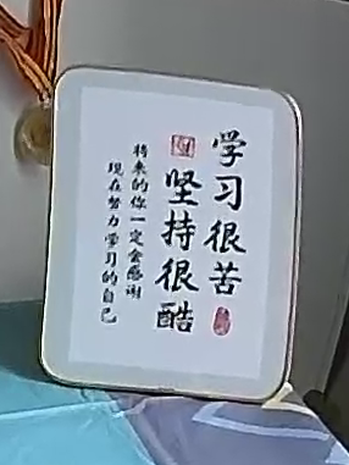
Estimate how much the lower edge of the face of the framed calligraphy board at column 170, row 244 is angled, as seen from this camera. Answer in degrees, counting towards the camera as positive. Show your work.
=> Normal (right, down, forward): x=0.17, y=-0.09, z=-0.98
Result: 5
